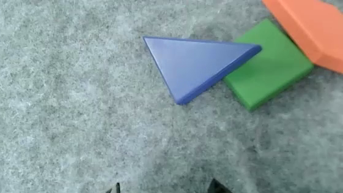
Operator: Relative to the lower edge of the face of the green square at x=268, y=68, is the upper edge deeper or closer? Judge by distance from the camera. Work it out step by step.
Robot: Normal (right, down, forward): x=-0.22, y=-0.38, z=-0.90
Result: Deeper.
